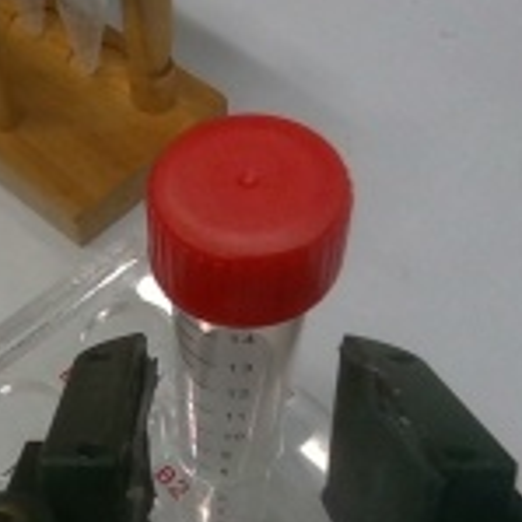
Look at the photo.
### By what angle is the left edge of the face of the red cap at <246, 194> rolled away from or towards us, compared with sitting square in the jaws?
4° away.

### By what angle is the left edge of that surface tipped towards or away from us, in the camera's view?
1° towards.

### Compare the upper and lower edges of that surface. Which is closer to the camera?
Lower.

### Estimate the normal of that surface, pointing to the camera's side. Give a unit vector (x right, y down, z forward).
x=0.04, y=-0.59, z=-0.81

